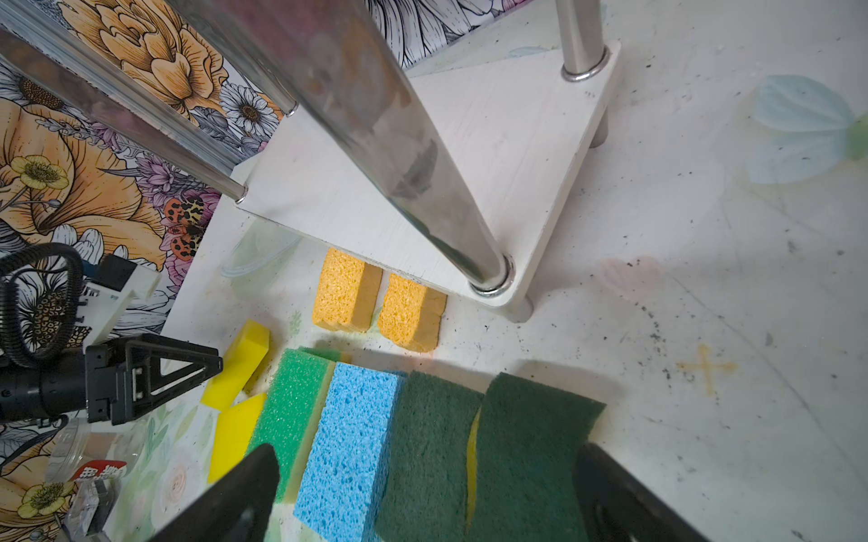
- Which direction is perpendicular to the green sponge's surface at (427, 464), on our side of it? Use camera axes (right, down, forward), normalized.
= (-0.47, -0.40, -0.79)
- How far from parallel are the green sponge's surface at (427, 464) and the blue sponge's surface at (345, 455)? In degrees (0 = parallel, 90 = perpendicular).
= 2 degrees
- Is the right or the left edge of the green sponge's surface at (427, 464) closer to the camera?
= right
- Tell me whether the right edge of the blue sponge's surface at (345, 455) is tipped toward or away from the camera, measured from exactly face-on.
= toward
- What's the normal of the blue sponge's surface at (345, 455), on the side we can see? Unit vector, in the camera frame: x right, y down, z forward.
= (-0.49, -0.41, -0.77)
